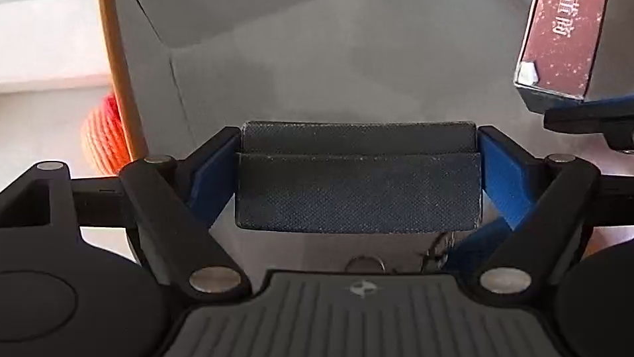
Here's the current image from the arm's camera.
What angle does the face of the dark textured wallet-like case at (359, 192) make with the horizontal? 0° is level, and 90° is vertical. 18°
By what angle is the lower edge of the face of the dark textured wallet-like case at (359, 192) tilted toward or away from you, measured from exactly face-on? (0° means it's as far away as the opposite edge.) away from me by 6°
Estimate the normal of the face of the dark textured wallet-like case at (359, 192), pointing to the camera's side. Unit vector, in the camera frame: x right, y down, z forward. x=-0.12, y=0.07, z=-0.99
